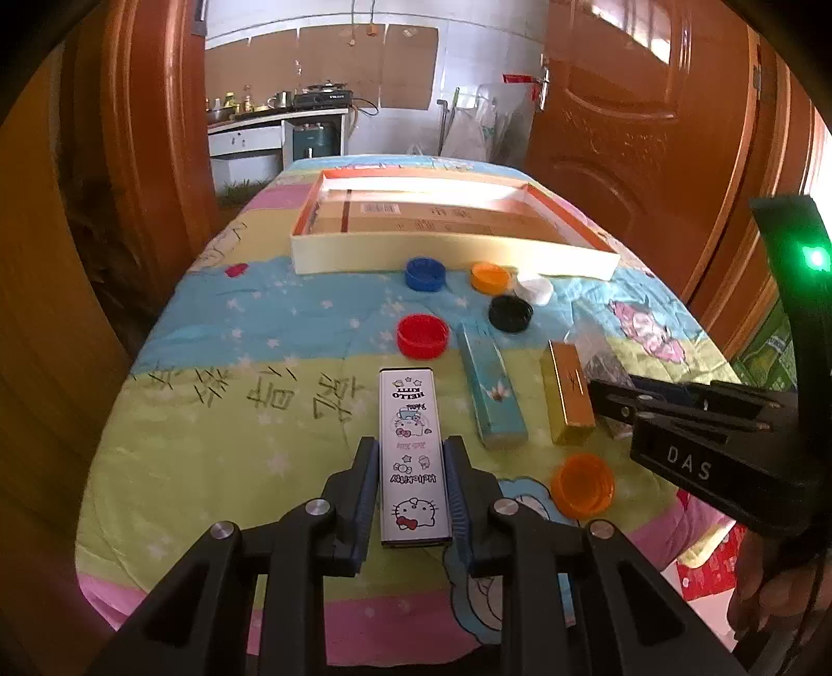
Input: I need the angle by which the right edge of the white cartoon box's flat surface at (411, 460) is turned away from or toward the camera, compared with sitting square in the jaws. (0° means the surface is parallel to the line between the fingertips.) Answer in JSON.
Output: {"direction": "away", "degrees": 3}
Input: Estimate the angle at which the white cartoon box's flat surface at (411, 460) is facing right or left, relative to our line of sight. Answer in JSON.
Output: {"direction": "right", "degrees": 4}
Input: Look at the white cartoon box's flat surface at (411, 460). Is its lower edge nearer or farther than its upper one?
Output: Nearer.
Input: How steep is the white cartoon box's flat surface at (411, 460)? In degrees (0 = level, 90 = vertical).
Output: 4°.
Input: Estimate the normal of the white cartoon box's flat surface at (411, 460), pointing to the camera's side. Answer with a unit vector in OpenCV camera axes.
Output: (0.07, -0.68, -0.73)
